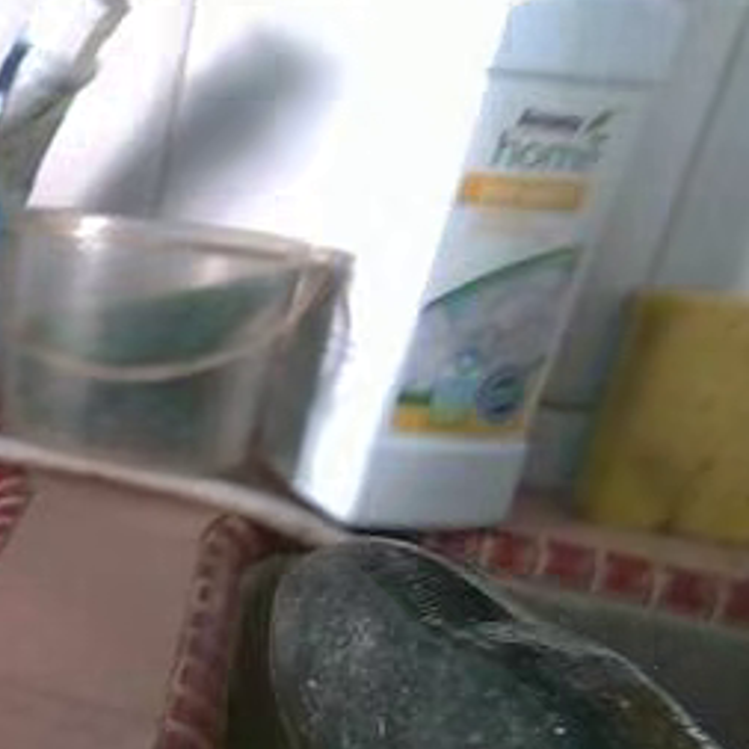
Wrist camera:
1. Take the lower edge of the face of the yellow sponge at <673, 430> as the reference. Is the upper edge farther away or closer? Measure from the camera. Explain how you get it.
Normal (right, down, forward): [0.08, 0.18, -0.98]
Result: Closer
